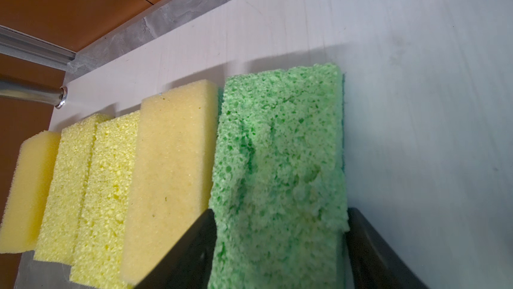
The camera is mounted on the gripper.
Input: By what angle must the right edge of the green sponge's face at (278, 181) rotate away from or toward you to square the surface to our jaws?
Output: Turn it away from me by 26 degrees.
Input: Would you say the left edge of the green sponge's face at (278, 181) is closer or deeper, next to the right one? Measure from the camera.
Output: Deeper.
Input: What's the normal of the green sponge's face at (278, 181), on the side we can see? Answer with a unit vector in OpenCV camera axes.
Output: [-0.53, -0.06, -0.84]
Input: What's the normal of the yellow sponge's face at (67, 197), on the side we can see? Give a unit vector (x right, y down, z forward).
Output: [-0.54, -0.07, -0.84]
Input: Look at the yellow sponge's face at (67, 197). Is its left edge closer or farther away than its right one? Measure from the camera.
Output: Farther away.
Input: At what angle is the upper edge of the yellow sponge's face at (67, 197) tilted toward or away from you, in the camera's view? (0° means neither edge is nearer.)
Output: Away from me by 4 degrees.
